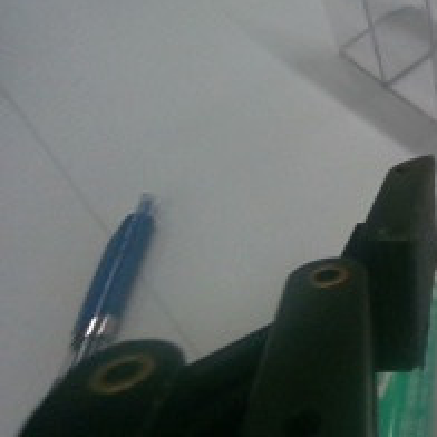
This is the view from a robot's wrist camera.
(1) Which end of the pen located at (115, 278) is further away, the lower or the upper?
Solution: Upper
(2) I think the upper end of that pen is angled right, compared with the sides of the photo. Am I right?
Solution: Yes
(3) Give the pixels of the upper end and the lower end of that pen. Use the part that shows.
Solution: (151, 195) and (73, 374)
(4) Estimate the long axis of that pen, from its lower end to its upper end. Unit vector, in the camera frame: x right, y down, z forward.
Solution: [0.25, -0.88, 0.40]
